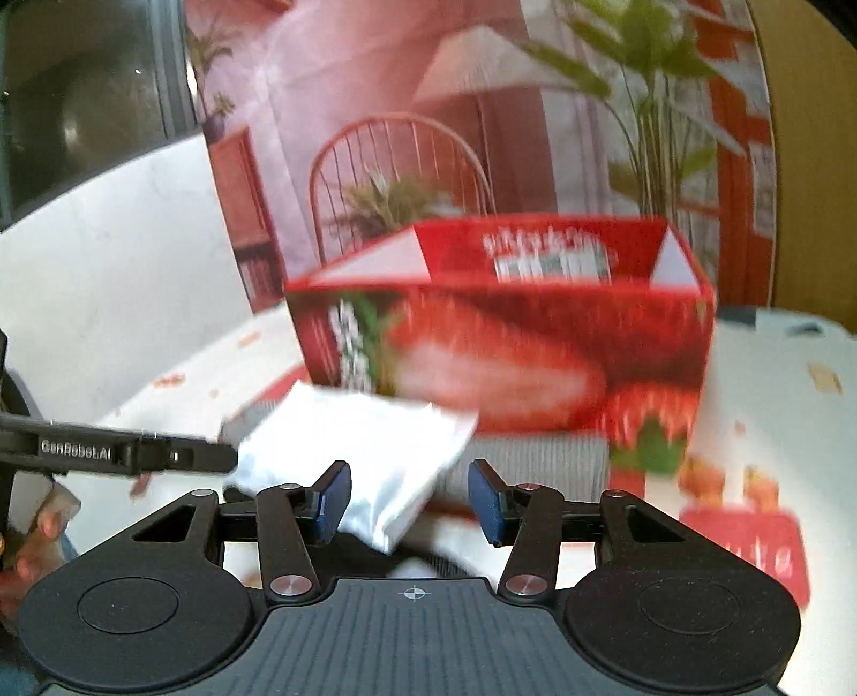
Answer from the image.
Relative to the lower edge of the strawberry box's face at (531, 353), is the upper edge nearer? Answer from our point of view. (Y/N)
Y
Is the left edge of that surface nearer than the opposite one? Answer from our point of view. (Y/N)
N
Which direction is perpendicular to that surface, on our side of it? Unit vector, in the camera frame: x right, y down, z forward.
x=-0.45, y=0.46, z=-0.76
